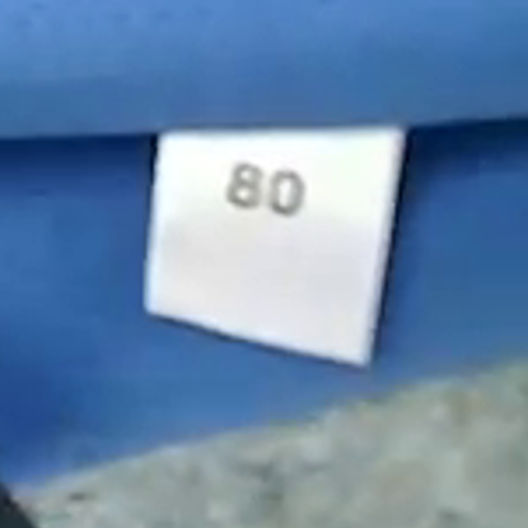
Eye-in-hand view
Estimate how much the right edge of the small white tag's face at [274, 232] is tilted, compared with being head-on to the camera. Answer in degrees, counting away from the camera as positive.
4
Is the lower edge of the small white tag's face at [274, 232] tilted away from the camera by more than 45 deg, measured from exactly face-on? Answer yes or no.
No
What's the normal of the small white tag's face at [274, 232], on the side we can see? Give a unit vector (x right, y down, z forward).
(0.06, 0.43, -0.90)
